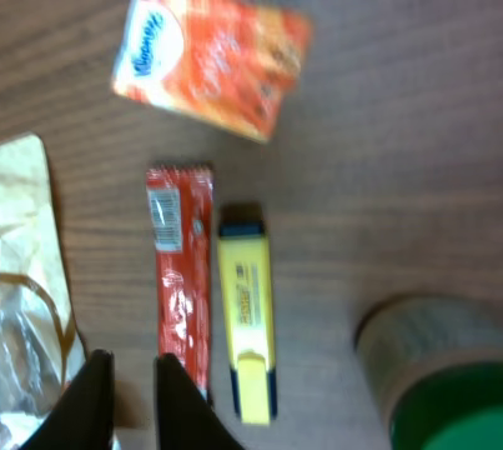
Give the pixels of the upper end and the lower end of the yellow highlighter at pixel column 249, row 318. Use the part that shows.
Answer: column 241, row 223 and column 258, row 424
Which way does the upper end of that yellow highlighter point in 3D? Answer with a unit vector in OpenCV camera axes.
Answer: x=-0.08, y=-0.96, z=-0.25
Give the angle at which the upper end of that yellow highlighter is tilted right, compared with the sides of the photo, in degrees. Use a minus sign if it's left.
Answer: -5
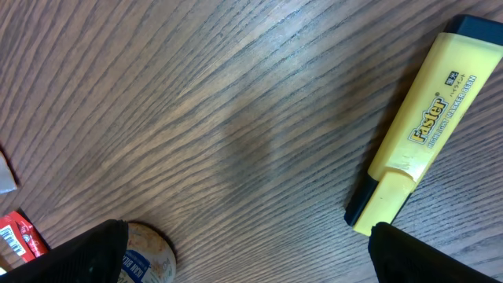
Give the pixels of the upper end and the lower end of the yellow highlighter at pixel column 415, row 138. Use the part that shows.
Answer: column 486, row 17 and column 360, row 233
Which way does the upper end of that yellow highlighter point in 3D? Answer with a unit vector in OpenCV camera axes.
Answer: x=0.27, y=-0.88, z=-0.38
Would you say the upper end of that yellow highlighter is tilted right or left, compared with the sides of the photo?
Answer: right
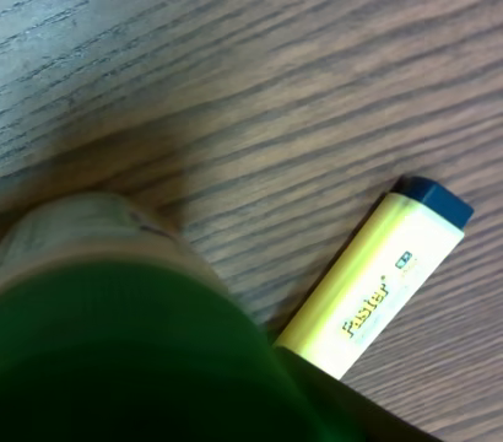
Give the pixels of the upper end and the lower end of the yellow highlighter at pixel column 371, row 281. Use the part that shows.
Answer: column 446, row 186 and column 304, row 367
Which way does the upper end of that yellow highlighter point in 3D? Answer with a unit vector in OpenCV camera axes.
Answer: x=0.54, y=-0.84, z=-0.02
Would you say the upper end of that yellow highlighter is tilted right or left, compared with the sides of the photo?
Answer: right
